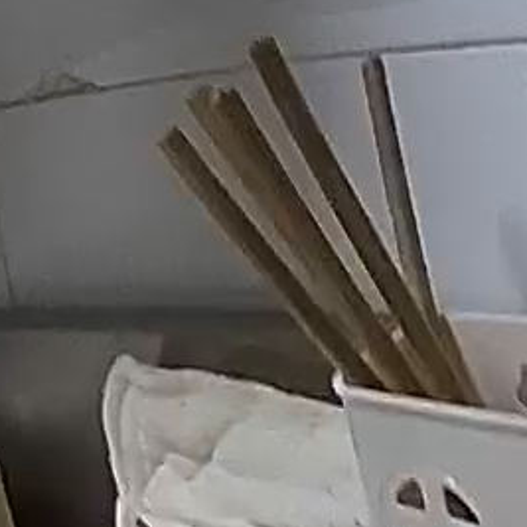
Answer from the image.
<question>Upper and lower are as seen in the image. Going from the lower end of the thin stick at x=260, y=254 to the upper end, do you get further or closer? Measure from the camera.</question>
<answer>closer</answer>
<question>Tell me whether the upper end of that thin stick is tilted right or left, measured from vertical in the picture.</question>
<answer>left</answer>
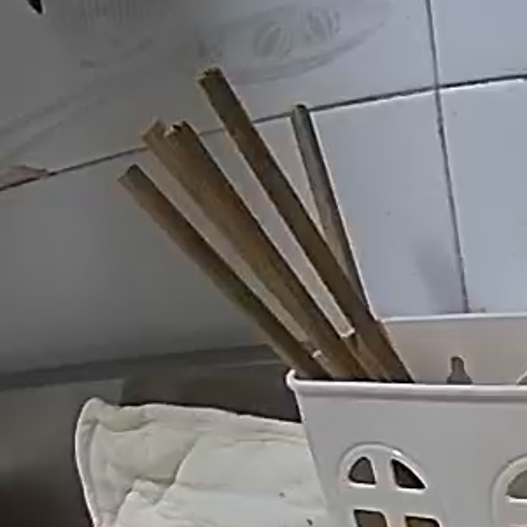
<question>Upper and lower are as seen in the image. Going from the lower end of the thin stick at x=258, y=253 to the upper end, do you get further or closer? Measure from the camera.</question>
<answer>closer</answer>
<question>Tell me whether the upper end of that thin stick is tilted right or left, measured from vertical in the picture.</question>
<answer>left</answer>
